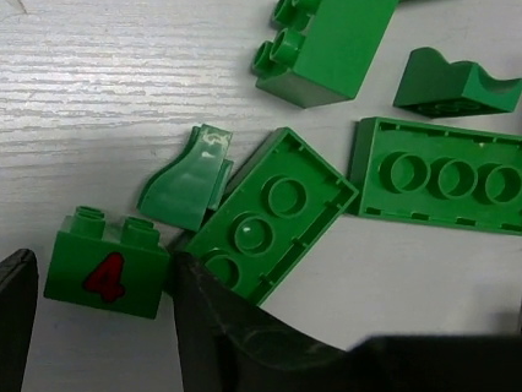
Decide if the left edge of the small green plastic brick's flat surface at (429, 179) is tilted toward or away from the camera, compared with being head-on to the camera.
Toward.
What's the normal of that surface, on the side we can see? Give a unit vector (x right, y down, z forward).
(0.31, 0.09, -0.95)
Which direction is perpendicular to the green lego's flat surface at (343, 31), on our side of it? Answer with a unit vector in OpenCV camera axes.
(0.25, 0.10, -0.96)
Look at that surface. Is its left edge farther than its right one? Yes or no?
No.
